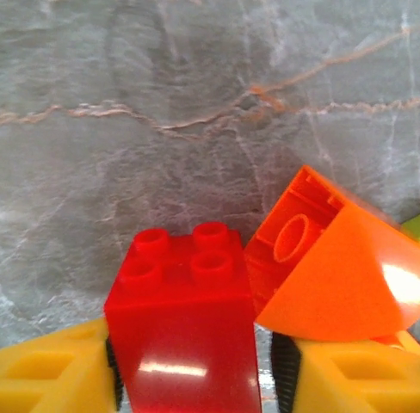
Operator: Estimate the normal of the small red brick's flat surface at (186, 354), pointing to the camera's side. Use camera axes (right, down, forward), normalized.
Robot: x=0.00, y=0.34, z=-0.94
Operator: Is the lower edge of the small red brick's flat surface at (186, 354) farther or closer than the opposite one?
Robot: Farther
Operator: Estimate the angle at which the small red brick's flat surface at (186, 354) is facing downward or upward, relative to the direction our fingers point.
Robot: 6° upward
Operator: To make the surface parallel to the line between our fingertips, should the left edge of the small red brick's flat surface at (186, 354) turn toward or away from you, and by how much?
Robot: Turn it 2° toward me
